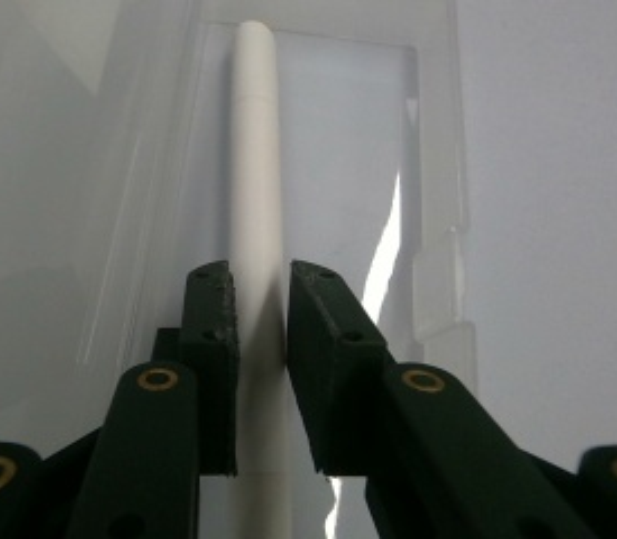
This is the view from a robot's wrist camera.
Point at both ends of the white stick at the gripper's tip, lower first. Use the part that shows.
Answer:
(x=264, y=538) and (x=252, y=21)
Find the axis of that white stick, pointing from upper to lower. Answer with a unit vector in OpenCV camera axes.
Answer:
[0.06, 0.93, -0.35]
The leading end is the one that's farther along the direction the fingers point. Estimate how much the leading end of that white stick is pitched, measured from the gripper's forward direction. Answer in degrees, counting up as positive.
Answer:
52
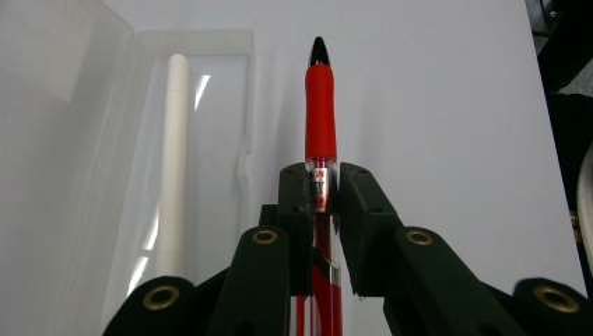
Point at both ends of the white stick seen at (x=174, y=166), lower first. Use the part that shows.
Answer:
(x=169, y=277) and (x=179, y=56)
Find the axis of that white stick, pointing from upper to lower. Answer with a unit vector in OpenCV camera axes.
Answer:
[0.11, 0.92, -0.37]
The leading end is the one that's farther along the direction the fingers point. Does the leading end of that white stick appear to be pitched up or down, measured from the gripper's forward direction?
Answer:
up
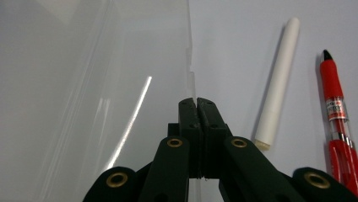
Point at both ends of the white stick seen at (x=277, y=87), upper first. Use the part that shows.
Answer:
(x=294, y=18) and (x=261, y=149)
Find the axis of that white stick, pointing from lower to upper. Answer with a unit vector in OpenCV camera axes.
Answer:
[0.42, -0.81, 0.41]
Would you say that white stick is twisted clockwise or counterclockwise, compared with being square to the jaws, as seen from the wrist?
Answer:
clockwise
